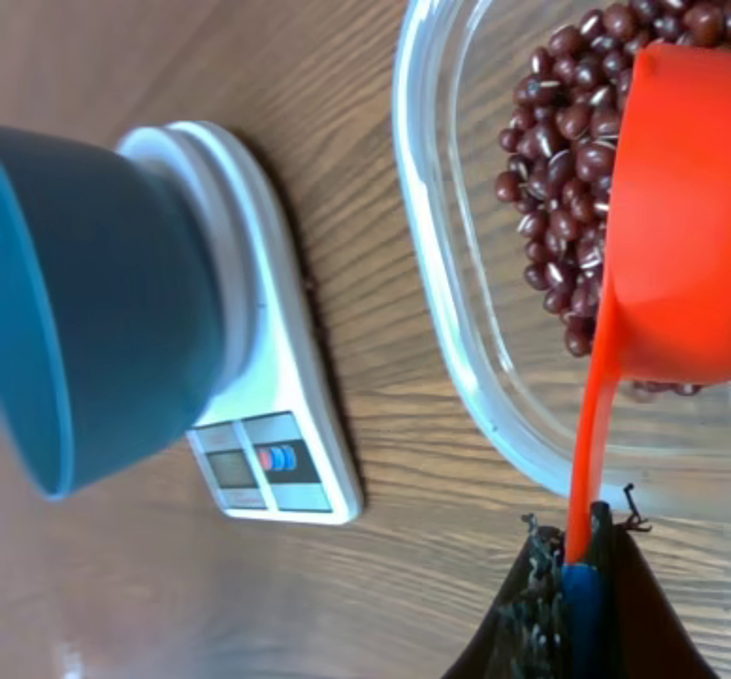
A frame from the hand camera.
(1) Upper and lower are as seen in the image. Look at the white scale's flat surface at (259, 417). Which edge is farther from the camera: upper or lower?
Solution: lower
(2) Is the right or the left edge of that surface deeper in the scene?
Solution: left
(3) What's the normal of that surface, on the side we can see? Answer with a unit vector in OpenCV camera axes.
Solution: (-0.80, 0.29, -0.53)
